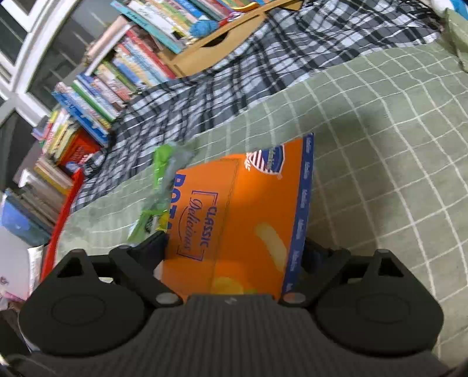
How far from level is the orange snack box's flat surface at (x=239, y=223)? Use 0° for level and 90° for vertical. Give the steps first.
Normal (right, down, forward): x=-0.39, y=-0.32, z=-0.86
Up: x=-0.52, y=-0.49, z=-0.70
Result: 15 degrees
